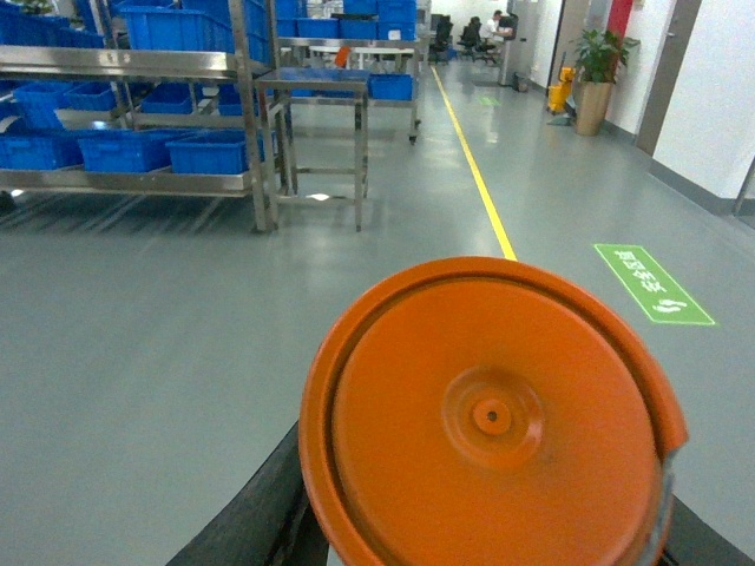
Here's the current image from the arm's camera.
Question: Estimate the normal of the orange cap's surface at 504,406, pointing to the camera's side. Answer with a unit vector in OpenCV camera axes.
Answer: [-0.05, -0.11, -0.99]

